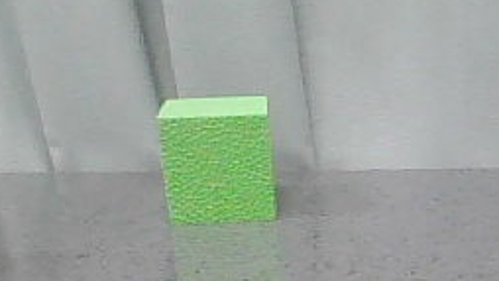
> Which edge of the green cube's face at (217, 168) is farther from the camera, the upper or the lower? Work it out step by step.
Normal (right, down, forward): (0.02, 0.24, -0.97)
Result: the lower edge
